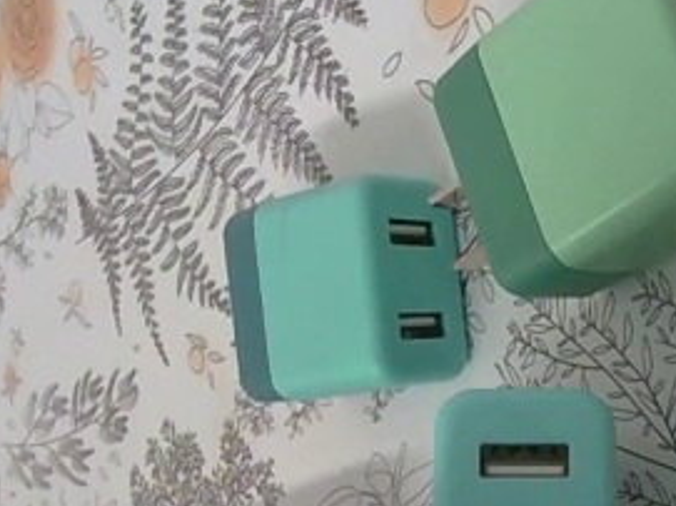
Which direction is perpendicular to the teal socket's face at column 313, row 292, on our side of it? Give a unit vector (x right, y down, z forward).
[-0.74, -0.03, -0.67]

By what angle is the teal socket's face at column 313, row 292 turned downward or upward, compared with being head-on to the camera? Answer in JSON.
{"direction": "none", "degrees": 0}

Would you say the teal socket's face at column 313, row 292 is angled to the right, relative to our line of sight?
No

